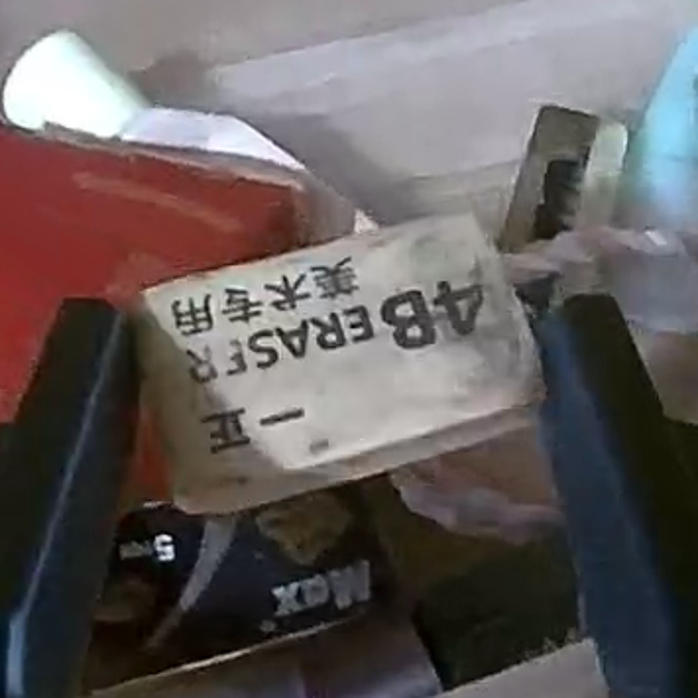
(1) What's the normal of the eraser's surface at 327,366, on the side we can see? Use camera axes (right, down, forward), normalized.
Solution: x=0.01, y=-0.40, z=-0.91
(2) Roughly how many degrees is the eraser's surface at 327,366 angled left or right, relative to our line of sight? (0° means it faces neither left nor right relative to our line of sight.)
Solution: 0 deg
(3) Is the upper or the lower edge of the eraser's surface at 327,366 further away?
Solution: Upper
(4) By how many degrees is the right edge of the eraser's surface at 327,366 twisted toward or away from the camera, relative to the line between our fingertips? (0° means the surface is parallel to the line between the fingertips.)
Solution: 0 deg
